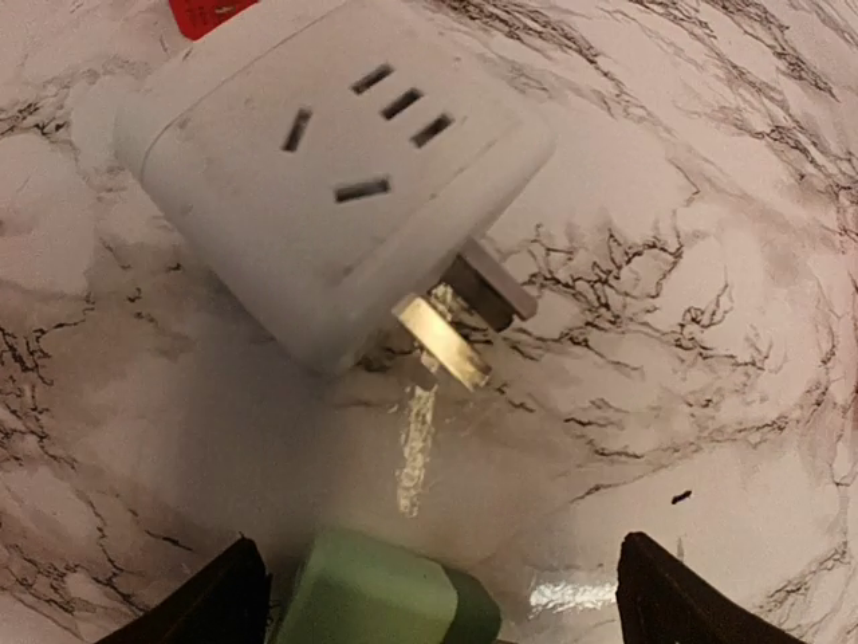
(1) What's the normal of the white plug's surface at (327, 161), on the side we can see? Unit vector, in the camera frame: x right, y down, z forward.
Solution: x=0.17, y=-0.13, z=-0.98
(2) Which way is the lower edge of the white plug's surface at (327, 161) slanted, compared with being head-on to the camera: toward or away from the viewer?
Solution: Toward
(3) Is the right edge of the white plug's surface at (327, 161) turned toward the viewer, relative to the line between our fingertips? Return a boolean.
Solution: False
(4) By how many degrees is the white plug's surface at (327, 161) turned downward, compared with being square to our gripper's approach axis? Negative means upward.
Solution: -31
